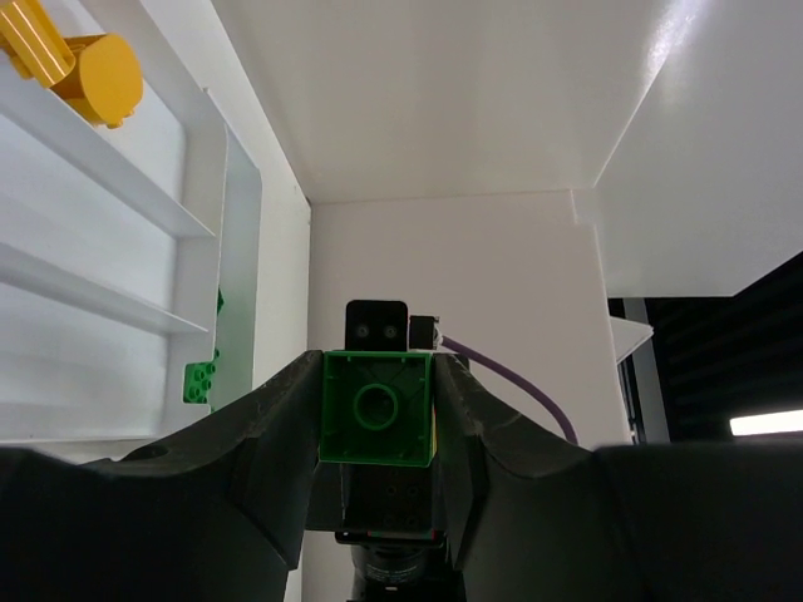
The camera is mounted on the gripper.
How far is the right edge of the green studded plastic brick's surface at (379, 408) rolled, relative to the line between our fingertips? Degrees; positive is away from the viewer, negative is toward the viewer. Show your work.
Normal (right, down, forward): (-0.14, -0.18, -0.97)
Line between the fingertips: (1.00, -0.01, -0.01)
Result: -7

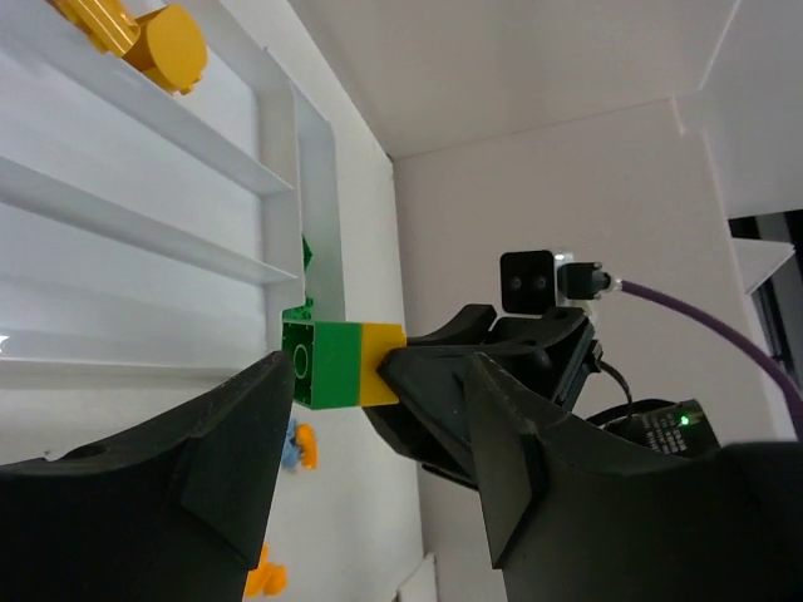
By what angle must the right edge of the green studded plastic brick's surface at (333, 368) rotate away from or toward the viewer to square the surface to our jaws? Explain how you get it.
Normal (right, down, forward): (0.64, -0.04, -0.77)
Line between the fingertips: (1.00, -0.01, -0.01)
Result: turn it 40° toward the viewer

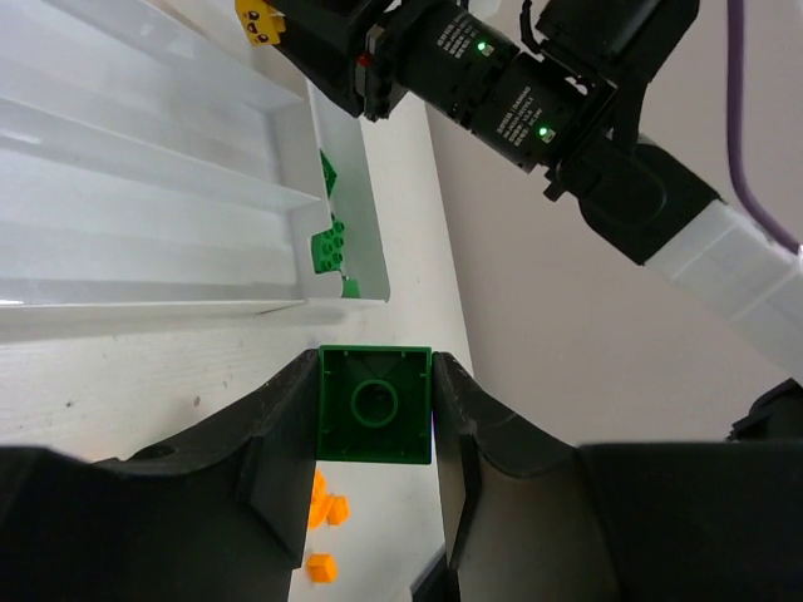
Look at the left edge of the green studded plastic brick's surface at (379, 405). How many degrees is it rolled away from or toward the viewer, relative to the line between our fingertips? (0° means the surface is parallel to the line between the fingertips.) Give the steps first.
Normal (right, down, forward): (-0.03, -0.10, -0.99)
Line between the fingertips: (1.00, -0.01, -0.01)
Result: 1° away

